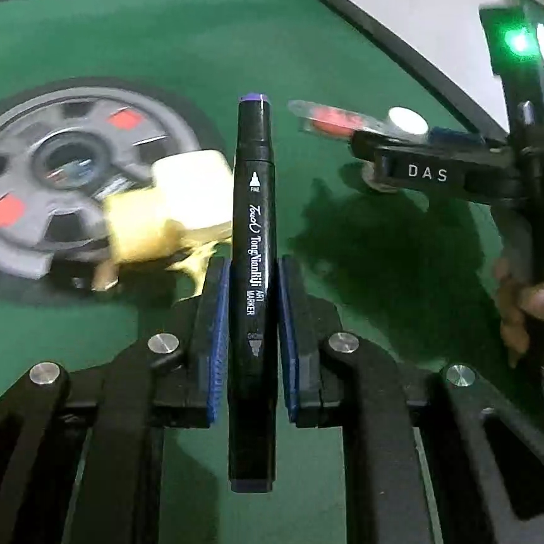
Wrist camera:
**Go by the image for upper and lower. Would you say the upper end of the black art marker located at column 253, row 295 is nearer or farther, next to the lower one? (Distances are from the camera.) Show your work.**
Ends: upper column 254, row 94; lower column 251, row 493
Axis, lower to upper (right, down, forward): x=-0.01, y=-0.96, z=0.26
Result: Farther

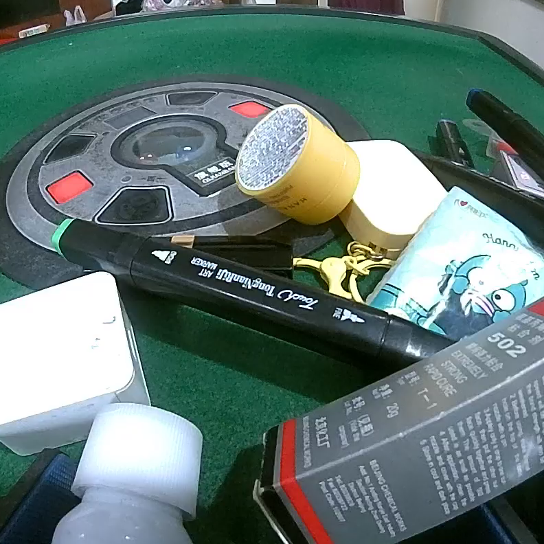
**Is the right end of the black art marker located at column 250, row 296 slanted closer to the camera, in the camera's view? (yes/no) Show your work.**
Ends: right column 443, row 366; left column 54, row 232
Axis, left to right (right, down, forward): x=0.91, y=0.29, z=-0.28
Result: Yes

